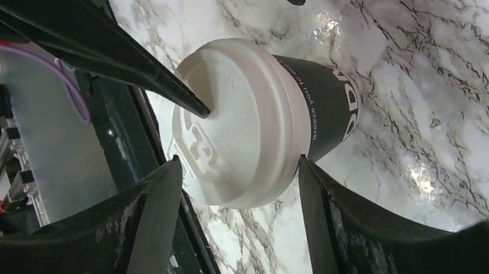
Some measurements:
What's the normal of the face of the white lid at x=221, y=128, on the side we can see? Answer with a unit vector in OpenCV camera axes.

x=-0.64, y=0.11, z=-0.76

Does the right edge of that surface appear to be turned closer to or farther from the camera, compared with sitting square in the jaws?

closer to the camera

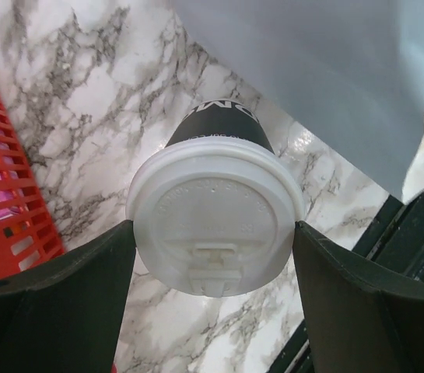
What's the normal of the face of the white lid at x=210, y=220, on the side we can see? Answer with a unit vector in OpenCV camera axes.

x=-0.05, y=0.37, z=-0.93

